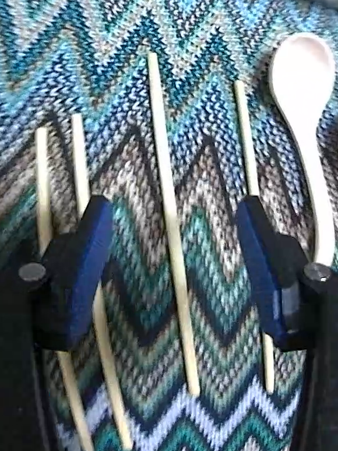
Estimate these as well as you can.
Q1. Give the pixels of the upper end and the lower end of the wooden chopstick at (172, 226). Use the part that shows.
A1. (151, 51) and (195, 396)

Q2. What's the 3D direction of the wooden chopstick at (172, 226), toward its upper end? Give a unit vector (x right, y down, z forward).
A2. [-0.12, -0.99, -0.11]

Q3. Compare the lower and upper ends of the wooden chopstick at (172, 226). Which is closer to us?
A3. the upper end

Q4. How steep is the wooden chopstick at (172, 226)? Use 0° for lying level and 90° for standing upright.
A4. 0°

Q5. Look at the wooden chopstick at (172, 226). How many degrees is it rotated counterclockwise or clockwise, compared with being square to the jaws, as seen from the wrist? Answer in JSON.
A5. {"direction": "CCW", "degrees": 8}

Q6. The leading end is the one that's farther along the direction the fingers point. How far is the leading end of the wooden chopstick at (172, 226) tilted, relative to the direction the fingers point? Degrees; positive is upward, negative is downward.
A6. 63

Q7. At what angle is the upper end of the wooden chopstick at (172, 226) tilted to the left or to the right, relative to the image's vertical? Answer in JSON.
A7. {"direction": "left", "degrees": 7}

